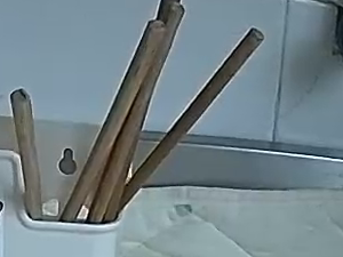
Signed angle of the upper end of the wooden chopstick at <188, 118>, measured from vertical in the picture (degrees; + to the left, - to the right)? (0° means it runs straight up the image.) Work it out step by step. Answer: Ends: upper <260, 31>; lower <116, 207>
Result: -39
